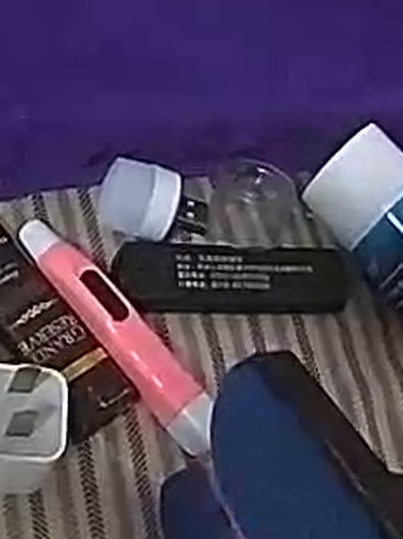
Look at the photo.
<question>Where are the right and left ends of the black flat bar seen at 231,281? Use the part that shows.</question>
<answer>355,287 and 107,273</answer>
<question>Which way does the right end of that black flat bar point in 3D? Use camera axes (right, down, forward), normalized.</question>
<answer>(0.93, 0.07, 0.35)</answer>
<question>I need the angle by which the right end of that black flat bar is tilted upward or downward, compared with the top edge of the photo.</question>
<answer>3 deg downward</answer>
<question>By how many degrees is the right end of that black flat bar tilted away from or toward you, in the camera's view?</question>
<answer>22 deg away from me</answer>
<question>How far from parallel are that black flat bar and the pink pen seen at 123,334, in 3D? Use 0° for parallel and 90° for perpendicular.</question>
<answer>52 deg</answer>
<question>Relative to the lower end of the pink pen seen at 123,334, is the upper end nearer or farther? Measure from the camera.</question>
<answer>farther</answer>
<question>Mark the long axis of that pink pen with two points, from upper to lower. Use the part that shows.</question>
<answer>29,224 and 216,444</answer>
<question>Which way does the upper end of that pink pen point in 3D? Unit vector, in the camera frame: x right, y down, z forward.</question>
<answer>(-0.67, -0.72, 0.17)</answer>
